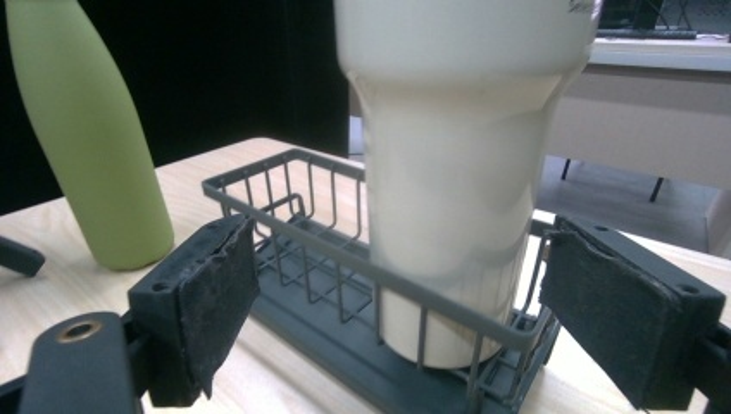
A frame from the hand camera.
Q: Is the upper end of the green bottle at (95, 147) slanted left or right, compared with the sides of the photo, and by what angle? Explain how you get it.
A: Ends: upper (32, 0); lower (145, 265)
Result: left by 23°
